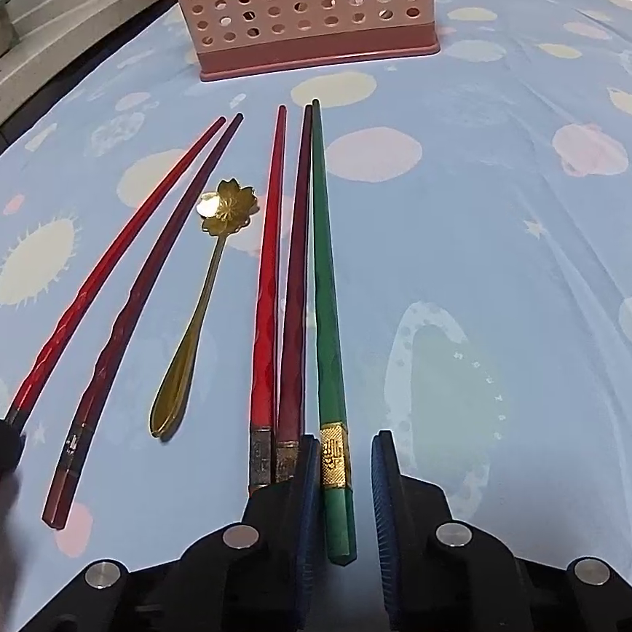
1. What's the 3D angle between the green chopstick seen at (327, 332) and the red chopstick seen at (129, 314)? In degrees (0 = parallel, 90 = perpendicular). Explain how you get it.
Ends: lower (343, 565); upper (315, 100)
Axis, upper to lower (right, down, forward): [0.03, 0.80, -0.61]
Other ends: upper (241, 115); lower (51, 527)
Other axis, lower to upper: [0.19, -0.81, 0.55]
Result: 13 deg
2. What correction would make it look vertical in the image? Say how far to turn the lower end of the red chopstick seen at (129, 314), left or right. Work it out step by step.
Ends: lower (51, 527); upper (241, 115)
Result: Turn it 25 deg right
